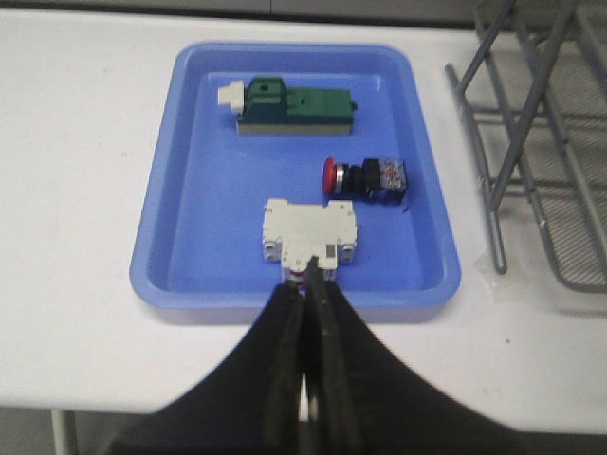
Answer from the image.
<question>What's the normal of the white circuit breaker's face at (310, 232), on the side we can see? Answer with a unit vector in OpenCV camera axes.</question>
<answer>[0.03, -0.52, -0.85]</answer>
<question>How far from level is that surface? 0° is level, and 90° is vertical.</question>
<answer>1°</answer>
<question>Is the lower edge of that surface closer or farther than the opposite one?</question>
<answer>closer</answer>
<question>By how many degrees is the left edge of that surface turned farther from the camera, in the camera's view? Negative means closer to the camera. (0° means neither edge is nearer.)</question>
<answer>-3</answer>
